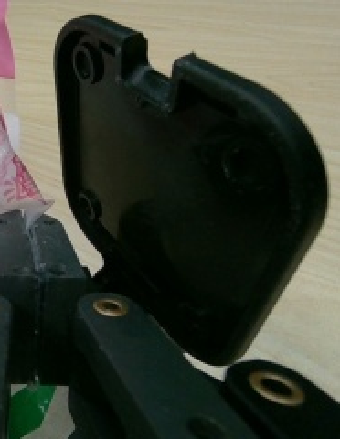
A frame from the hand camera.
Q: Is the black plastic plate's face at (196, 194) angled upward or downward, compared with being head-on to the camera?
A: Down.
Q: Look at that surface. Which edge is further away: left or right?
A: Left.
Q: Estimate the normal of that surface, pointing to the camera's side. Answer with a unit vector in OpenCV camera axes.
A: (-0.78, 0.40, -0.49)
